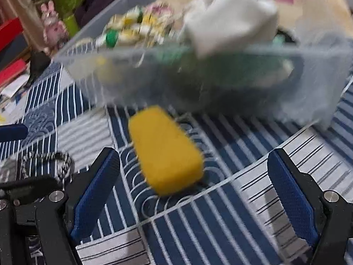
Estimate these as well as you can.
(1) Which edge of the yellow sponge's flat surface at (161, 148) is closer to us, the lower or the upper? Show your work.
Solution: Normal (right, down, forward): [-0.28, -0.53, -0.80]
Result: Lower
